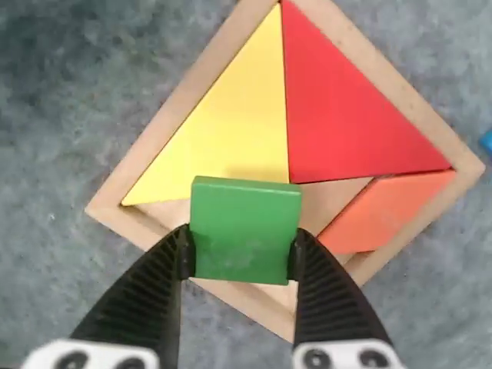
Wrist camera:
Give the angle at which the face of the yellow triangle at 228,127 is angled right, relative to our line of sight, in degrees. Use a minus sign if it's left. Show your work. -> Normal (right, down, forward): [0.08, 0.32, -0.94]
Result: 2
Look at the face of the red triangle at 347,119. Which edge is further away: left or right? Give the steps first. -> Normal (right, down, forward): [0.12, 0.32, -0.94]
Result: The right edge
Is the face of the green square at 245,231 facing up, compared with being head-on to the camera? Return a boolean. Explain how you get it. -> Normal (right, down, forward): [-0.02, 0.27, -0.96]
Result: False
